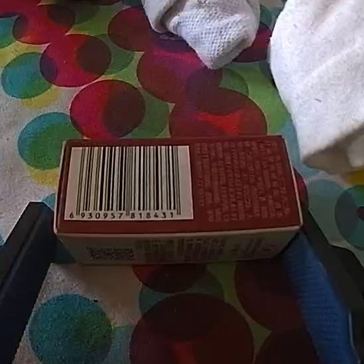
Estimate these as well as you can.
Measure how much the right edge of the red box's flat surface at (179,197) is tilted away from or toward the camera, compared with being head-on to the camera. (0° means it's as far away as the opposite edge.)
Away by 3 degrees
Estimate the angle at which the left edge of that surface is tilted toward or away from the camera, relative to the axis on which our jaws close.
Toward by 1 degree
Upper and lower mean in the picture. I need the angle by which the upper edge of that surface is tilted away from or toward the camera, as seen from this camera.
Away by 21 degrees
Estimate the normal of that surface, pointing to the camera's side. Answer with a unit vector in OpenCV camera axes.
(0.05, -0.40, -0.92)
